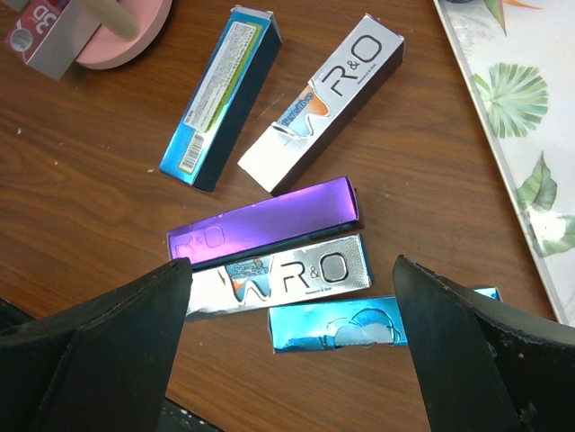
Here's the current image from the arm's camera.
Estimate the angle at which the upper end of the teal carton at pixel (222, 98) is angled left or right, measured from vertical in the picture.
right by 27 deg
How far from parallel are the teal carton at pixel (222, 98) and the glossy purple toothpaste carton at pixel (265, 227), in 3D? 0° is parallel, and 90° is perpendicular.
48 deg
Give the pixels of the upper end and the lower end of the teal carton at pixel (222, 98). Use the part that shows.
(267, 9) and (181, 180)
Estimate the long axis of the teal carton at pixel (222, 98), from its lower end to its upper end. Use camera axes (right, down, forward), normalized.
[0.45, -0.89, -0.02]
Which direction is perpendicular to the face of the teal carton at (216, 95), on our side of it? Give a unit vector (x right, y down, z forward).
[-0.30, -0.13, -0.94]
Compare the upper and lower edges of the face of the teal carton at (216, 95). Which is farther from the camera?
upper
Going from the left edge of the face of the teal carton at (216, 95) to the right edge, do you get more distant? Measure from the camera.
nope
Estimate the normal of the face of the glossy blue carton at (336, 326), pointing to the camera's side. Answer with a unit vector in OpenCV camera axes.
[-0.27, -0.12, -0.96]
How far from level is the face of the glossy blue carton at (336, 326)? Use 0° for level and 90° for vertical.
1 deg
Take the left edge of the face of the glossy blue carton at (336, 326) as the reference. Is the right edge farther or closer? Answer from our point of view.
closer
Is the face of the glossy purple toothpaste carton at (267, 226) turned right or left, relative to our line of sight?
left
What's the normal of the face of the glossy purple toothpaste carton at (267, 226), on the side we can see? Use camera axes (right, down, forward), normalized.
[-0.30, -0.10, -0.95]
